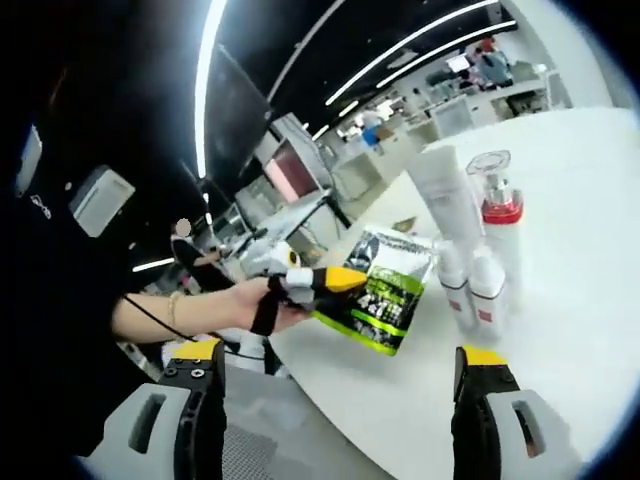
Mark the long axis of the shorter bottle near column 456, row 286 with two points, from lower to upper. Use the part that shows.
column 467, row 331 and column 441, row 242

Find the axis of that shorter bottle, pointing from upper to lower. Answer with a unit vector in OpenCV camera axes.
x=0.55, y=0.81, z=0.23

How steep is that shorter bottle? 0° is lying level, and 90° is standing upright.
85 degrees

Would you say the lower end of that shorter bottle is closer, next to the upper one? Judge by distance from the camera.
nope

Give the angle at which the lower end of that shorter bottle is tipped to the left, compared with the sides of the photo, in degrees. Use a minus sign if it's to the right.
-17

